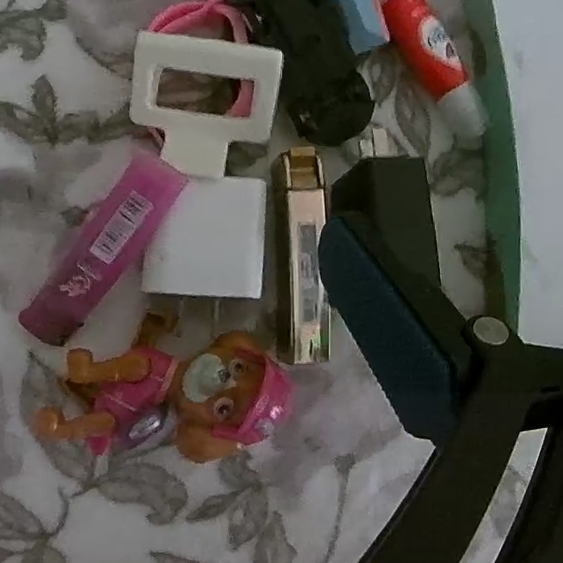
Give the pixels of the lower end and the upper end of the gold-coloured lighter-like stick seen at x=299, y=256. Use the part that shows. x=298, y=365 and x=294, y=147
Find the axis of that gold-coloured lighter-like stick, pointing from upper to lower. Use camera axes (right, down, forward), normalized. [0.03, 1.00, 0.03]
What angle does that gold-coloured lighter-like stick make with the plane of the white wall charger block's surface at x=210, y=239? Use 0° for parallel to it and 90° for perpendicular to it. 1 degree
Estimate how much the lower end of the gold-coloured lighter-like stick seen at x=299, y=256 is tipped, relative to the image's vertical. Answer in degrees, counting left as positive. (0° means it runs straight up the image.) -1
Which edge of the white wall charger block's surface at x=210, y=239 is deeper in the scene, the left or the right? right
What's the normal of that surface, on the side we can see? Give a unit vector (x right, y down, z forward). [0.28, -0.01, -0.96]
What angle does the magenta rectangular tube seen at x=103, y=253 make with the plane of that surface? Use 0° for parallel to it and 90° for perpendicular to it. 24 degrees
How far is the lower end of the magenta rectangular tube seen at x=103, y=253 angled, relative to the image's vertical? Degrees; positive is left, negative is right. 35
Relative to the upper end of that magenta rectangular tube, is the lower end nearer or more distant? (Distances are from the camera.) more distant
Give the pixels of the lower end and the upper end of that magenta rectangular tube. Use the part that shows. x=38, y=341 and x=165, y=162
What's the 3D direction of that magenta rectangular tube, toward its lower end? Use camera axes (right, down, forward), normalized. [-0.58, 0.77, 0.25]
